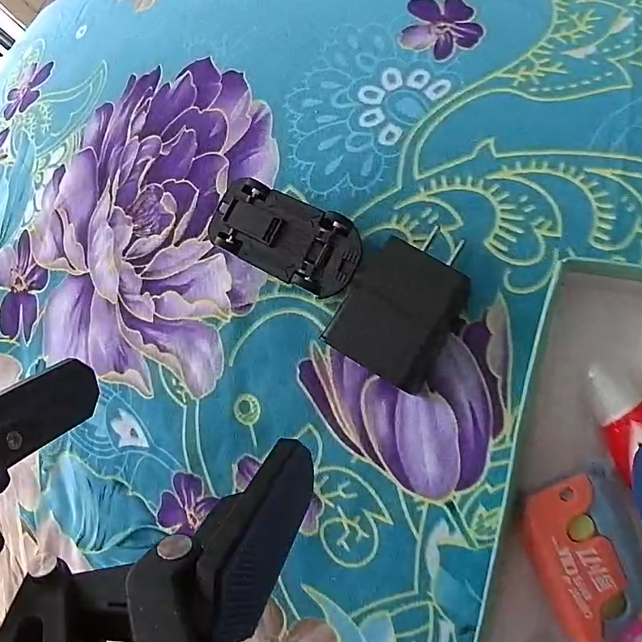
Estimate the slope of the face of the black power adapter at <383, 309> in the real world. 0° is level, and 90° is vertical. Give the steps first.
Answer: Normal (right, down, forward): (-0.29, -0.22, -0.93)
Up: (-0.37, -0.14, -0.92)
Result: 6°
